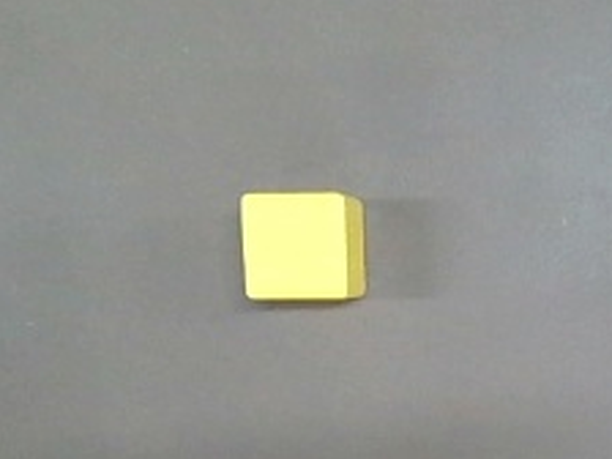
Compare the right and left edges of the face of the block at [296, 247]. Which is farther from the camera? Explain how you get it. Normal (right, down, forward): [-0.20, 0.03, -0.98]
Result: left
